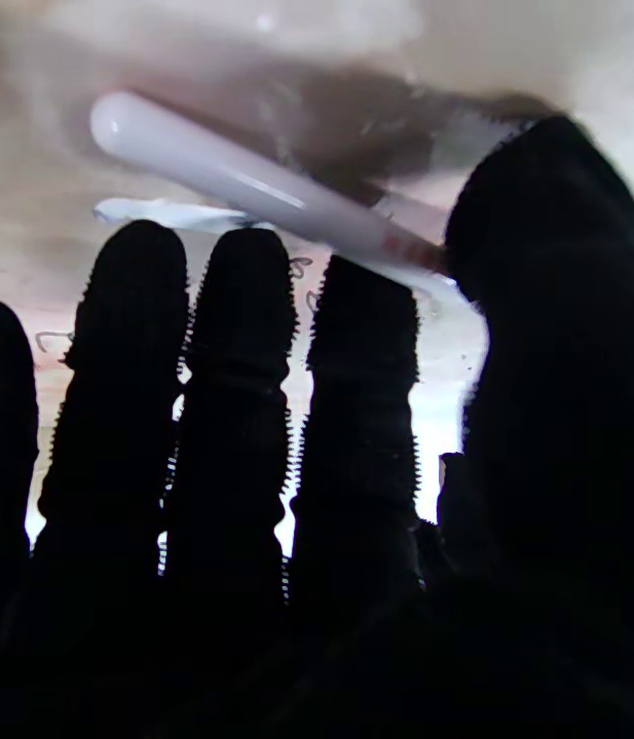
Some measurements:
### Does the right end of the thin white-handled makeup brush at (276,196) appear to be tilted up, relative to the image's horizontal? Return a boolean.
false

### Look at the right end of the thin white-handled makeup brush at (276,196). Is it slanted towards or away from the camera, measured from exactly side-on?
away from the camera

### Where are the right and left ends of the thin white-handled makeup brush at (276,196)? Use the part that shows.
(456,285) and (93,106)

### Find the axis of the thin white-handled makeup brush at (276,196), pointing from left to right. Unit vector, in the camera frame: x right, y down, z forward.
[0.76, 0.27, 0.59]

